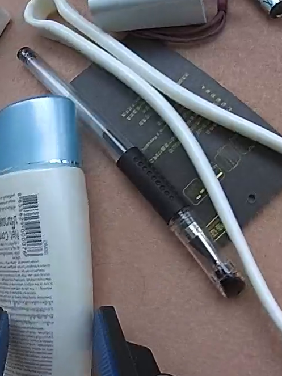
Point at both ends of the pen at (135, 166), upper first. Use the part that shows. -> (20, 49) and (238, 293)
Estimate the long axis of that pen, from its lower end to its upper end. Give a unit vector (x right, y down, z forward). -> [-0.61, -0.71, 0.36]
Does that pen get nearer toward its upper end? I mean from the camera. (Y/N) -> N
